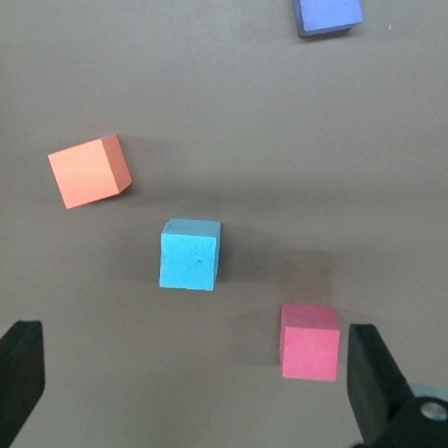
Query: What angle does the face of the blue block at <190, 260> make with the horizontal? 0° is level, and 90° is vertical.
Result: 1°.
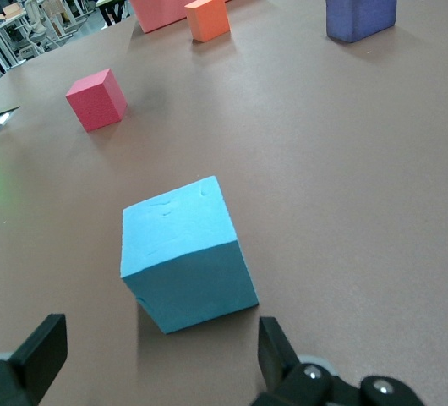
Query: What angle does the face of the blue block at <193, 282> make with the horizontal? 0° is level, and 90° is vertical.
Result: 88°.
